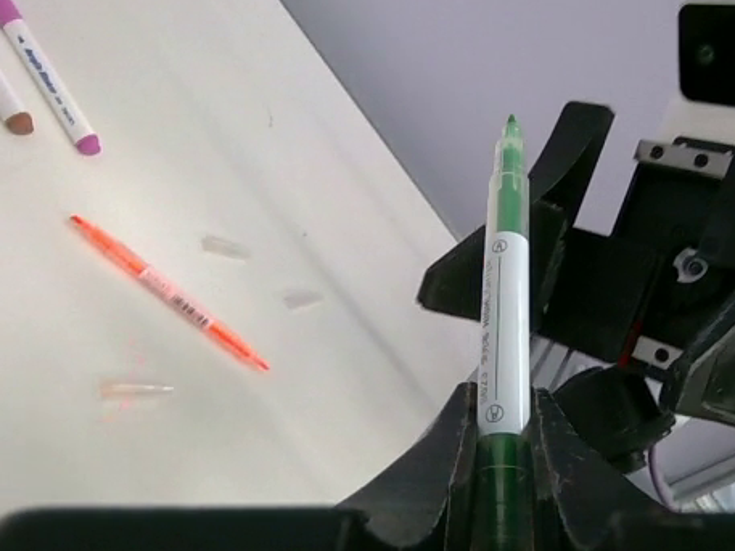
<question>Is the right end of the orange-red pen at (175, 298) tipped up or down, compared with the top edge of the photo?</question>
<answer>down</answer>
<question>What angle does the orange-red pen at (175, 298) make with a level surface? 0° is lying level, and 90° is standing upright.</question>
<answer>0 degrees</answer>
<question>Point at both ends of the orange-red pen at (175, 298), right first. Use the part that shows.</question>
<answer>(266, 369) and (72, 217)</answer>
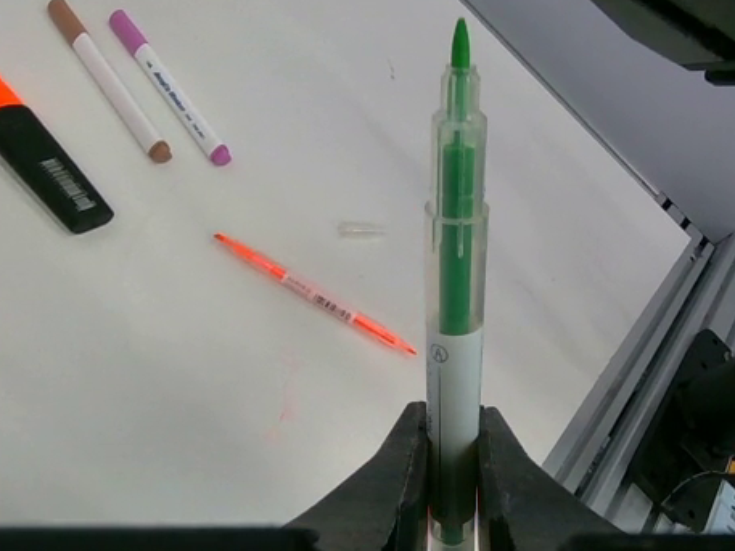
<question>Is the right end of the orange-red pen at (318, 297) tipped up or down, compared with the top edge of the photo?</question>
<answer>down</answer>
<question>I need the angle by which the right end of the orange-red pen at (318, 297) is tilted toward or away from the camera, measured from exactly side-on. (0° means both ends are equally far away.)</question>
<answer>1 degree away from the camera</answer>
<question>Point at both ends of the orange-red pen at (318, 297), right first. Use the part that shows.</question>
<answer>(415, 355) and (215, 234)</answer>
